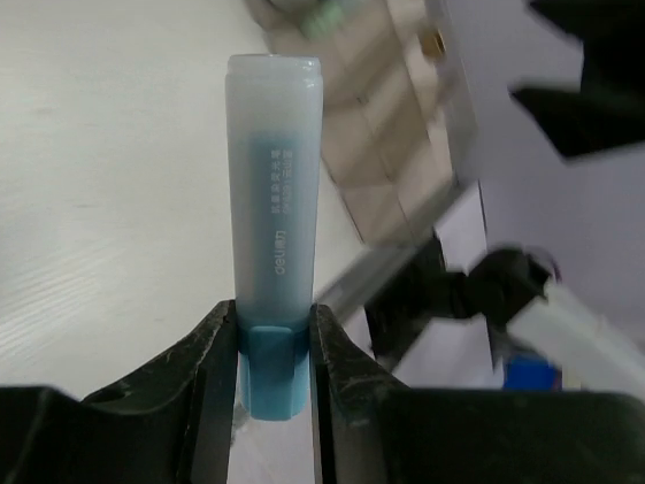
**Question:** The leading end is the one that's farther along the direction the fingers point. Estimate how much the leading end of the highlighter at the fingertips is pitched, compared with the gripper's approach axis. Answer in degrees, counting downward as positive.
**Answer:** -66

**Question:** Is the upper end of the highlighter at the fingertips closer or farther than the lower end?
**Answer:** closer

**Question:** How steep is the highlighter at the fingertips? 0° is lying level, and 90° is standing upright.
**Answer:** 17°

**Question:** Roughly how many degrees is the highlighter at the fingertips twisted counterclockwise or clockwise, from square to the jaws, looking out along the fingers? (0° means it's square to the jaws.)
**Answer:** 0°

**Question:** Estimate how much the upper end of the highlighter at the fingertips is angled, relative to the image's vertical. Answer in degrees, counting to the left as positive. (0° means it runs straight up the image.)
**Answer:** 1

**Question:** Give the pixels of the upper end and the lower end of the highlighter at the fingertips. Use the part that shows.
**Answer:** <269, 55> and <276, 420>

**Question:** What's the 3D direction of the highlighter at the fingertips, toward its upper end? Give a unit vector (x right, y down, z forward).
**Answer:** (0.03, -0.91, -0.41)

